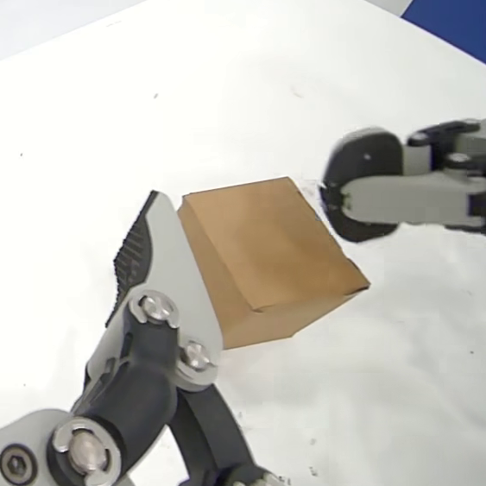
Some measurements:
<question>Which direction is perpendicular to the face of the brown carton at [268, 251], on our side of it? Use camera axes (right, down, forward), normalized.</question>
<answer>(0.42, -0.52, -0.74)</answer>
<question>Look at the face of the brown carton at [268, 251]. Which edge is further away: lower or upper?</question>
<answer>upper</answer>
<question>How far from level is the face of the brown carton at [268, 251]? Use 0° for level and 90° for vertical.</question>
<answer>2 deg</answer>
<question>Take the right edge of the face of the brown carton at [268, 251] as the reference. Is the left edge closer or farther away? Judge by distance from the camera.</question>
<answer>closer</answer>
